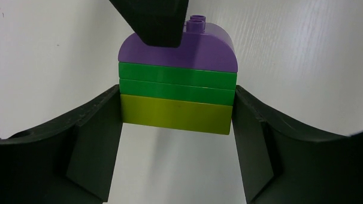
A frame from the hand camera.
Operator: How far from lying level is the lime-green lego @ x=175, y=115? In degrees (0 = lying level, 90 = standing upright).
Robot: 1 deg
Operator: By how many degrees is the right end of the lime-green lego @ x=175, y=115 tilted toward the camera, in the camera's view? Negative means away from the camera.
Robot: 6
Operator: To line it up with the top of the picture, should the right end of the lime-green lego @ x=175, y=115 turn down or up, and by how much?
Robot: Turn it 8 deg up
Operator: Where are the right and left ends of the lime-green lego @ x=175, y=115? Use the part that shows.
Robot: x=231, y=122 and x=118, y=107
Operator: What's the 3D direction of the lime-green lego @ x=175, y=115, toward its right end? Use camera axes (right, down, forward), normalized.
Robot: x=0.99, y=0.13, z=-0.07
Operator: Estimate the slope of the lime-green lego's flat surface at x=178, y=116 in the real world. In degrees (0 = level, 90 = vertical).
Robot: 23 deg
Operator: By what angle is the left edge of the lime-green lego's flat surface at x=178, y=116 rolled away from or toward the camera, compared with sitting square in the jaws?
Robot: 6 deg away
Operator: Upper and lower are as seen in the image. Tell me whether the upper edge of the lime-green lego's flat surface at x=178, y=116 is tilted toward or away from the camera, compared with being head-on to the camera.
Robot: Toward
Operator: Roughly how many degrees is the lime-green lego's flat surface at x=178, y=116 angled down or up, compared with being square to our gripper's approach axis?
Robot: 28 deg up
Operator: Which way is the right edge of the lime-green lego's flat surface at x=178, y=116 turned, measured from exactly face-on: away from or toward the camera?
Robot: Toward
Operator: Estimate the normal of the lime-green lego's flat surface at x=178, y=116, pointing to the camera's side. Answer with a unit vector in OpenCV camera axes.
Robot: x=-0.13, y=0.52, z=-0.85
